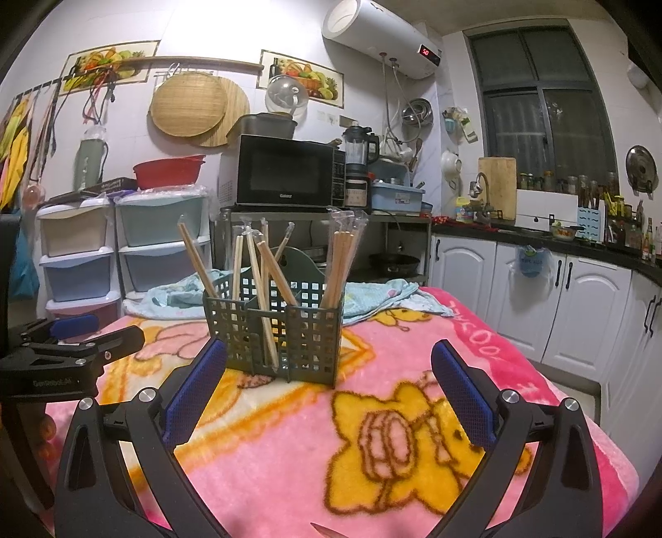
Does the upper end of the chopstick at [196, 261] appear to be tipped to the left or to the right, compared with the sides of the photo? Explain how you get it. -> Ends: upper [180, 222]; lower [215, 299]
Result: left
